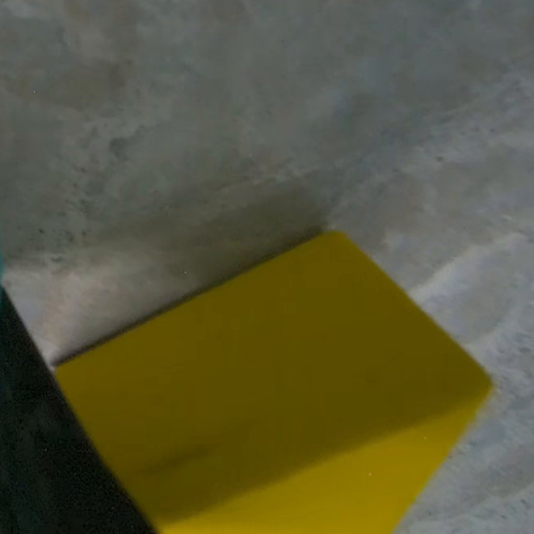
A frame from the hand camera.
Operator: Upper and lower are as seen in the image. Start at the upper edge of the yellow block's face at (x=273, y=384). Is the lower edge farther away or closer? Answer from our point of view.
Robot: closer
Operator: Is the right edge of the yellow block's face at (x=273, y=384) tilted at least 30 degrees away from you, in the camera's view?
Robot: nope
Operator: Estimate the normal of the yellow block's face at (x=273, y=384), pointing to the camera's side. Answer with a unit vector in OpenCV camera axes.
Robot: [-0.24, -0.55, -0.80]
